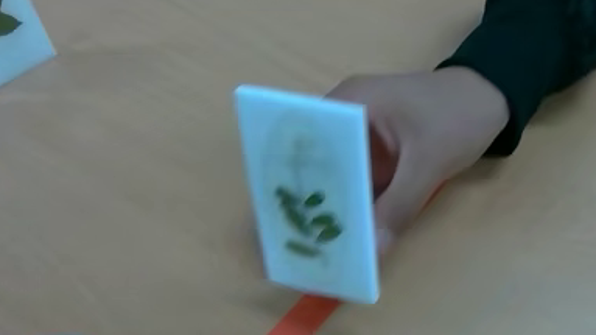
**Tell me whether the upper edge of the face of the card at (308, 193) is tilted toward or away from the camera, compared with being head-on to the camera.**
toward

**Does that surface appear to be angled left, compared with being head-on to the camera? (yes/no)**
yes

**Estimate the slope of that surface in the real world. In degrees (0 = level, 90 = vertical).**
71°

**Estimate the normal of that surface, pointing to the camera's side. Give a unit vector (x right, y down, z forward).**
(-0.44, 0.39, -0.81)

